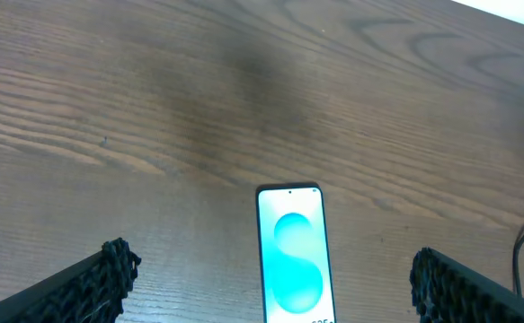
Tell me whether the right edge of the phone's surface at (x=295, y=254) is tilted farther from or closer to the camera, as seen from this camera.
farther from the camera

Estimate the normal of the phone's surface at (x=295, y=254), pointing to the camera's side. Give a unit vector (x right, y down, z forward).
[0.17, -0.21, -0.96]

